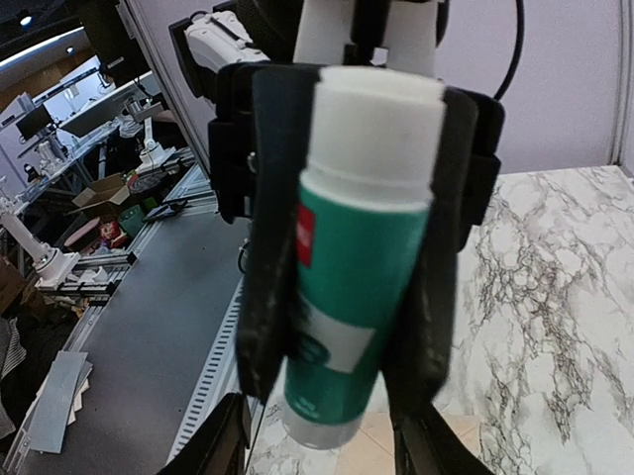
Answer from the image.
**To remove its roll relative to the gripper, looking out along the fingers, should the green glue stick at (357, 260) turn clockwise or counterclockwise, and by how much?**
turn it CCW by 9 degrees

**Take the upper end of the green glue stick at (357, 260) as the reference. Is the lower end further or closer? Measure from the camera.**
further

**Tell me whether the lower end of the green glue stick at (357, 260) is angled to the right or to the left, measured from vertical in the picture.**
left

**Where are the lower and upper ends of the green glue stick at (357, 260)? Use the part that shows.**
(309, 447) and (393, 71)

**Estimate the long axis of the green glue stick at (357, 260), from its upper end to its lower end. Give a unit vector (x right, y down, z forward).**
(-0.15, 0.91, 0.39)

